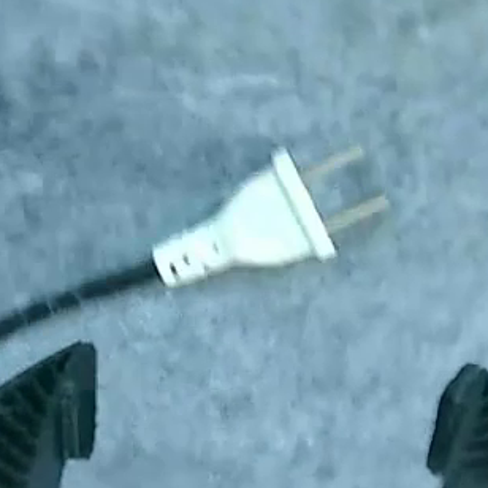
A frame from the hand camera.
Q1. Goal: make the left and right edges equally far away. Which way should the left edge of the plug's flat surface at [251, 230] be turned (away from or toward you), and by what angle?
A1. turn it toward me by 5°

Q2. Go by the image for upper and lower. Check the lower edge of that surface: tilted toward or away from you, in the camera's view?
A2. away from me

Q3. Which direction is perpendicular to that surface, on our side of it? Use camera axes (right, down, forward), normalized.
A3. [-0.10, 0.24, -0.96]

